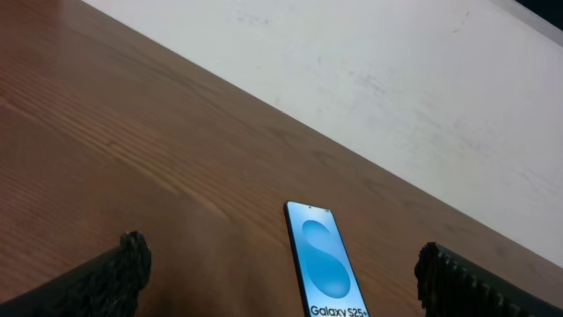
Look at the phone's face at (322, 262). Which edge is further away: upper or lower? upper
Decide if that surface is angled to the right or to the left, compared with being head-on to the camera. right
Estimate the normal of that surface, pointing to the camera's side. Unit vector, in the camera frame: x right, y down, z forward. [0.43, -0.74, -0.52]
